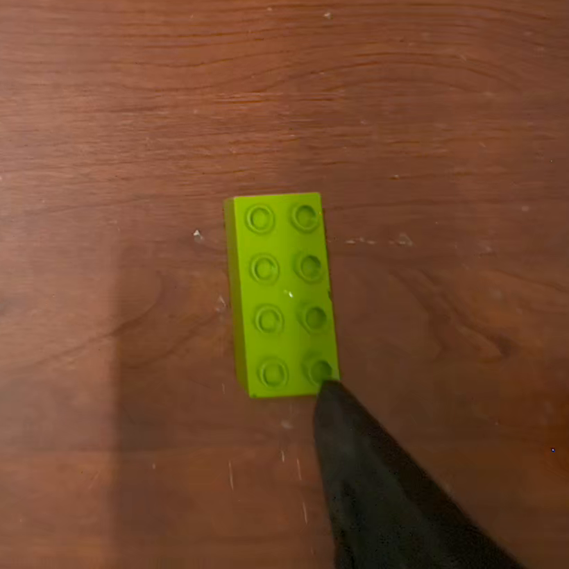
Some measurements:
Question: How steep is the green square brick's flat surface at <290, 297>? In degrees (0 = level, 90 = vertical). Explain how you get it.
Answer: Normal (right, down, forward): x=0.26, y=0.11, z=-0.96
Up: x=0.31, y=0.13, z=-0.94
Result: 3 degrees

